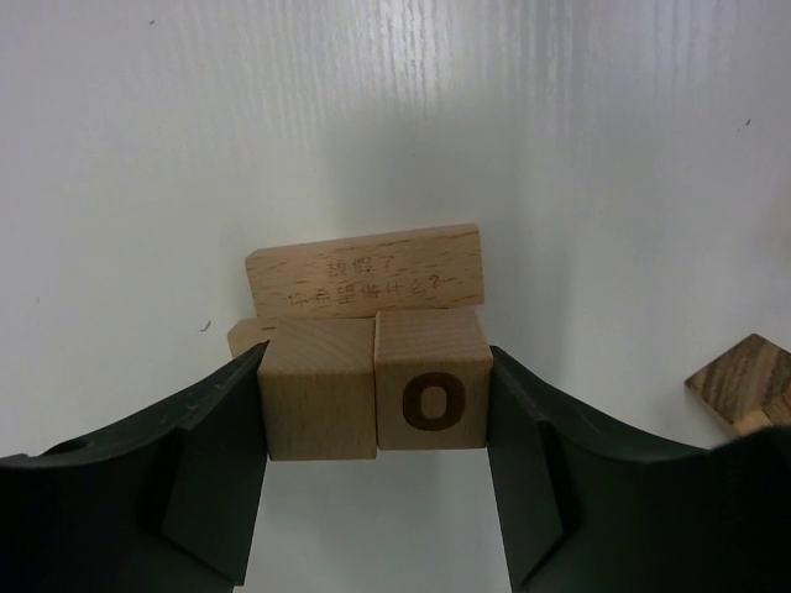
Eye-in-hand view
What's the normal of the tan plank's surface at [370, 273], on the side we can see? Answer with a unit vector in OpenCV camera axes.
x=-0.05, y=0.22, z=-0.97
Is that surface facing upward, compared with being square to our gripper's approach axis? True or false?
True
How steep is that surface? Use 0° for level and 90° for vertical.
5°
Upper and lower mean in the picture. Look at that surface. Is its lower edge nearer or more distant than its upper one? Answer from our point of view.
More distant
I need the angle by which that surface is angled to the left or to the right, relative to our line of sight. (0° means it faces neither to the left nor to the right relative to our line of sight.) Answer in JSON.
{"direction": "left", "degrees": 6}
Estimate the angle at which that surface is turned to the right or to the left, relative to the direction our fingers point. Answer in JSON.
{"direction": "left", "degrees": 3}
